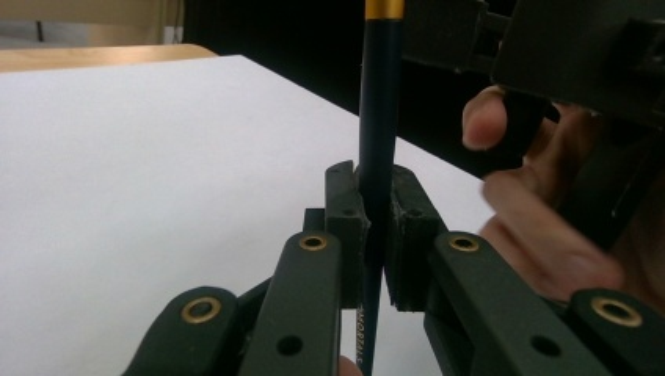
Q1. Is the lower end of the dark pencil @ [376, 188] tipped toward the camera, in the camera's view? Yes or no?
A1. No

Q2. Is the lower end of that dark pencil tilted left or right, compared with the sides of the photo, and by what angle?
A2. Left by 3°

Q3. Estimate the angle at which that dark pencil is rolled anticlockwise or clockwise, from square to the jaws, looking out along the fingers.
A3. Clockwise by 1°

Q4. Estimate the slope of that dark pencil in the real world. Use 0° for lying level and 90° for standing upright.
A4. 64°

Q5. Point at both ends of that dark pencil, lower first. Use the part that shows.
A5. [366, 375] and [385, 0]

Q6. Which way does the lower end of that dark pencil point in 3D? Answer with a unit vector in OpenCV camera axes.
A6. x=-0.01, y=0.96, z=0.27

